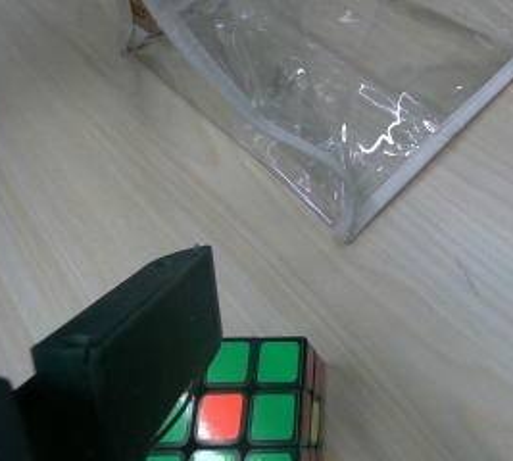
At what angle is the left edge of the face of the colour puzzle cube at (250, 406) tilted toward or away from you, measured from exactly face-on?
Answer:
18 degrees away
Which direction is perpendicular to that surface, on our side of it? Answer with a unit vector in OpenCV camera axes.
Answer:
(-0.28, -0.47, -0.84)
